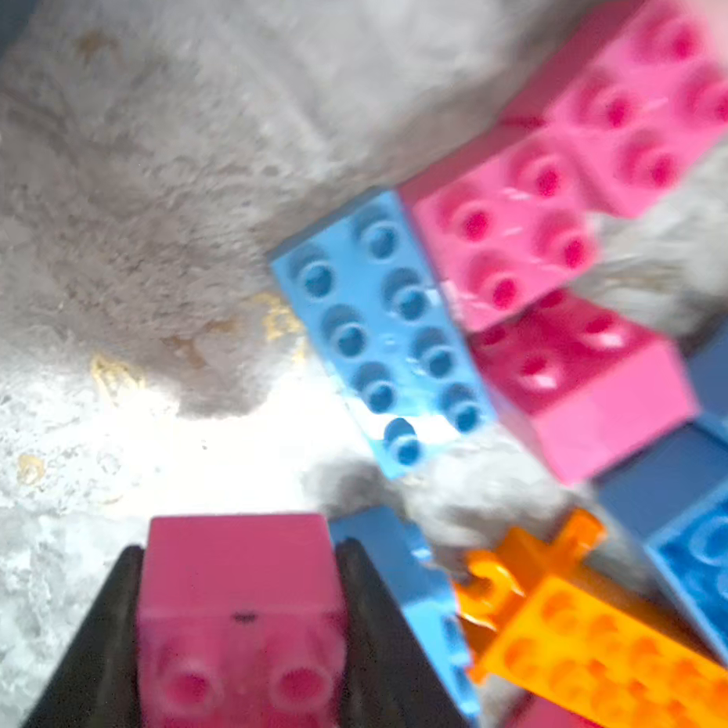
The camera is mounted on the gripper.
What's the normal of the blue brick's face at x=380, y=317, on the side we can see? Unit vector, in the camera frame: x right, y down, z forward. (0.29, 0.40, -0.87)
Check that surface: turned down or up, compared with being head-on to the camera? Down.
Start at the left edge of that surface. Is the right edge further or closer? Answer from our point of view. Further.
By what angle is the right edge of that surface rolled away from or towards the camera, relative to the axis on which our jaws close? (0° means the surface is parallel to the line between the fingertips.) 4° away.
